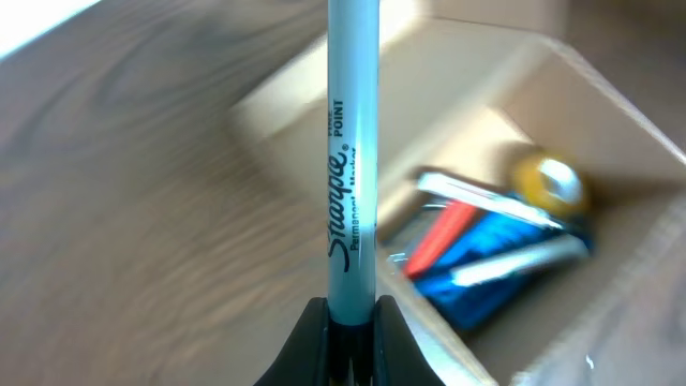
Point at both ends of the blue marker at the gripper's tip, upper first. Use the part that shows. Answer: <354, 0> and <349, 382>
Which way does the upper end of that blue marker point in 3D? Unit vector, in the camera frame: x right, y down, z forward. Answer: (0.01, -0.99, -0.15)
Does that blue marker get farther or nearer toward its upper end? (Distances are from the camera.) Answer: nearer
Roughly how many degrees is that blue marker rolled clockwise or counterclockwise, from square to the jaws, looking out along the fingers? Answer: 0 degrees
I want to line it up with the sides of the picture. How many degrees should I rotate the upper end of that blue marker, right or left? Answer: turn it left by 1 degree
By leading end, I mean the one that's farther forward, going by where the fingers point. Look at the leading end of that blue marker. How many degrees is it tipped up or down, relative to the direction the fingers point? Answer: up by 72 degrees
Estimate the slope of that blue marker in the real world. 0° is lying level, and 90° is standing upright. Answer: 20 degrees
